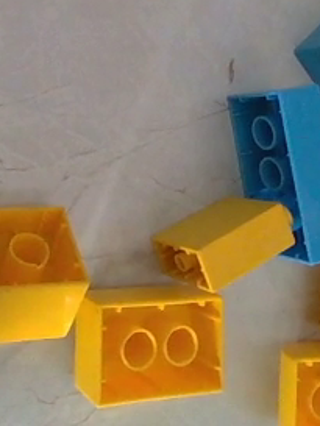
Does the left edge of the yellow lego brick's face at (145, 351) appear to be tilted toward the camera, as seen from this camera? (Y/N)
Y
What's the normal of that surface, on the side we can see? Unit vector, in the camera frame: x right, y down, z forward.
(0.51, 0.02, -0.86)
